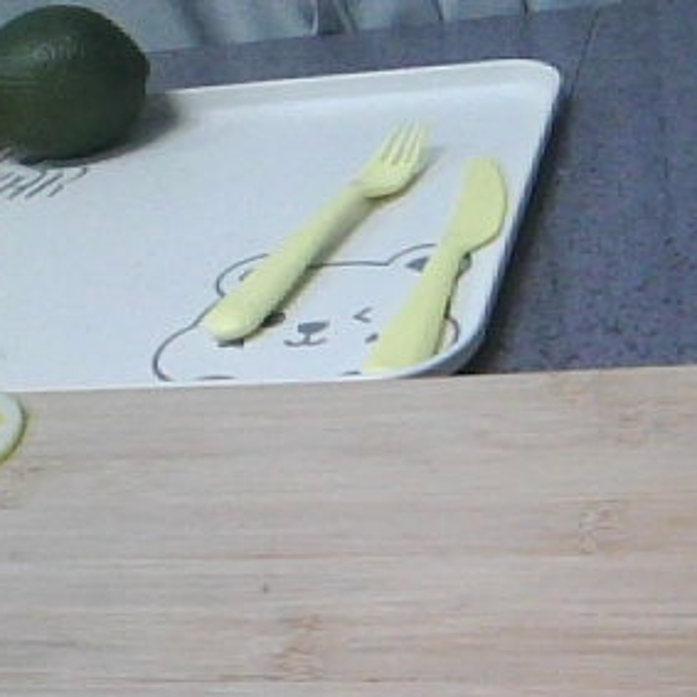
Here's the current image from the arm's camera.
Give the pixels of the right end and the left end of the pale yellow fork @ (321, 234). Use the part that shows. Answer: (428, 131) and (214, 334)
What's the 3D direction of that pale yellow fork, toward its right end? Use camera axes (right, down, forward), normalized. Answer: [0.49, -0.54, 0.69]
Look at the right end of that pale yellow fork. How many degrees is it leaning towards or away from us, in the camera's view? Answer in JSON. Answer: {"direction": "away", "degrees": 47}
